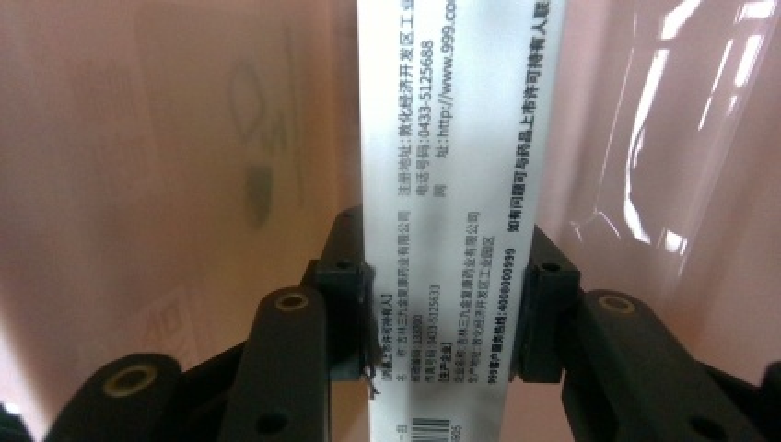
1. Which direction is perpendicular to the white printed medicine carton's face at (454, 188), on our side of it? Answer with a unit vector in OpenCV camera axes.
x=-0.05, y=0.39, z=-0.92
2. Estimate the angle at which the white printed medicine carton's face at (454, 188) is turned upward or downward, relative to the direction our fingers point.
5° downward
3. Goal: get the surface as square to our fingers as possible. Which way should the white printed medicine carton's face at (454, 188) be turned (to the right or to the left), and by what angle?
turn it 3° to the right
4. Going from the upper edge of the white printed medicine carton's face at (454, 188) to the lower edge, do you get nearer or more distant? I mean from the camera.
more distant
